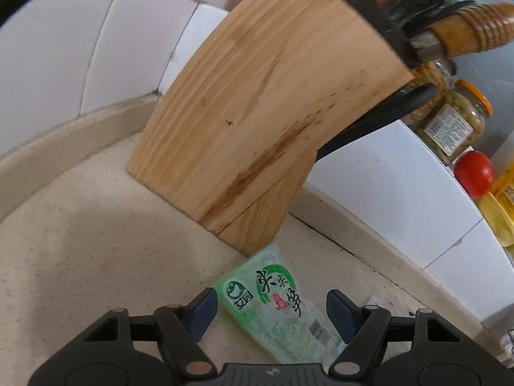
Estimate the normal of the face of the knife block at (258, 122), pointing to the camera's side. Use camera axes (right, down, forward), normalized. x=-0.29, y=0.43, z=-0.85
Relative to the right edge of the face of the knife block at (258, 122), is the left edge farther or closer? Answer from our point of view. farther
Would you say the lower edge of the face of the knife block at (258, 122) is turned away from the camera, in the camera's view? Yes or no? yes
